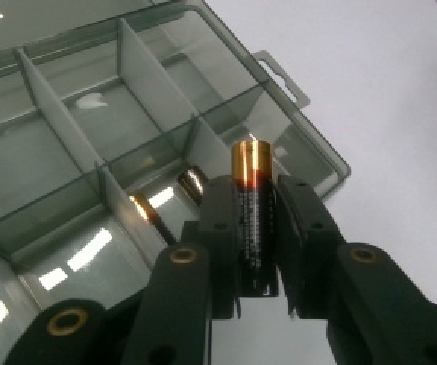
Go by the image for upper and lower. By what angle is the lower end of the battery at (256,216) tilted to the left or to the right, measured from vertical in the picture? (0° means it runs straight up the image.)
To the right by 4 deg.
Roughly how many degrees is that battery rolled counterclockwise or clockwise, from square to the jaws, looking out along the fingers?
Counterclockwise by 4 deg.
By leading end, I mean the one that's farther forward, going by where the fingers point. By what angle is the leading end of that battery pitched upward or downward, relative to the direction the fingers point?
Upward by 66 deg.
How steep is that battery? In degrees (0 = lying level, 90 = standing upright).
16 deg.
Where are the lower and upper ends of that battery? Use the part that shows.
(262,296) and (250,141)
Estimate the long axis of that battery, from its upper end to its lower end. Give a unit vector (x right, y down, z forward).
(0.06, 0.99, -0.12)
